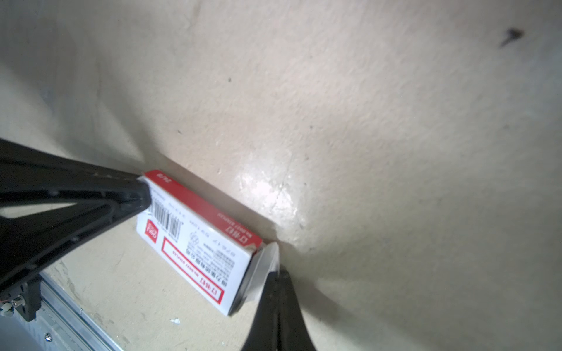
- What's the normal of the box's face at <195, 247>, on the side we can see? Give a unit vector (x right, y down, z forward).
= (-0.40, 0.18, -0.90)
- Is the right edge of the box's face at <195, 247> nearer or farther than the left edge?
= nearer
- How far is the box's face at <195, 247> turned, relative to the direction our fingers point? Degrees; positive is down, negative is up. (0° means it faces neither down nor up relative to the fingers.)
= -16
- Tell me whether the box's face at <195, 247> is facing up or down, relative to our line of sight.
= down
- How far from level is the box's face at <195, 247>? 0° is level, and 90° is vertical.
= 5°
